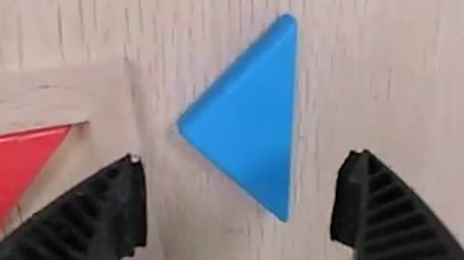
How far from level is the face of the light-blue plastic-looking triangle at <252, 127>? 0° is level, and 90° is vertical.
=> 3°
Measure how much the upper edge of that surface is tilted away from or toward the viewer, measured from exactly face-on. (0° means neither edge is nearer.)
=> 24° toward the viewer
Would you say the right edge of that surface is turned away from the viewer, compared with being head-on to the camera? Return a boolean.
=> True
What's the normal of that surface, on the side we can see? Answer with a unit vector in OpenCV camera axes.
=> x=0.25, y=0.39, z=-0.89
